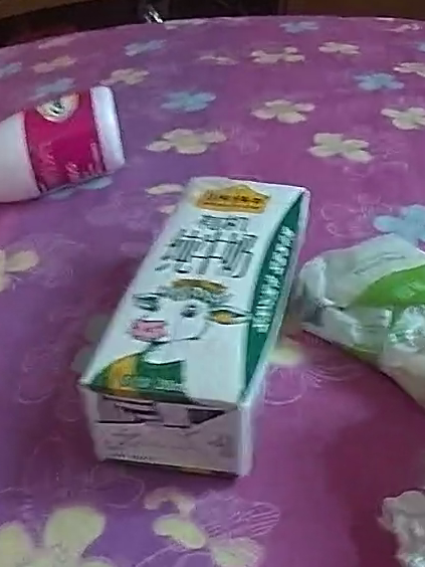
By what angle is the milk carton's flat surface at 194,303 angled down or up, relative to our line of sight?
50 degrees up
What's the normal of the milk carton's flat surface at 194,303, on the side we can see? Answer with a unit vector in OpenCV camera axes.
[-0.04, -0.78, -0.62]
